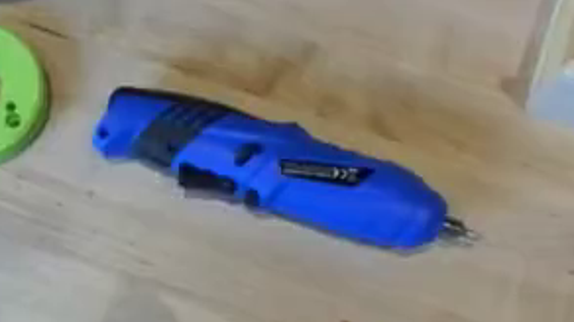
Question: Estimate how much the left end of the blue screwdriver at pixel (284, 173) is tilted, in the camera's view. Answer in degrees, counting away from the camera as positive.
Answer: 3

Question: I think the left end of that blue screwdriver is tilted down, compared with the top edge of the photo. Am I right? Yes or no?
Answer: No.

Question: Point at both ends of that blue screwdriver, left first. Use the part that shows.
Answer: (103, 108) and (476, 242)

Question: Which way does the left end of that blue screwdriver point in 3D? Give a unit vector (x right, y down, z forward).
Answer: x=-0.94, y=-0.35, z=0.05

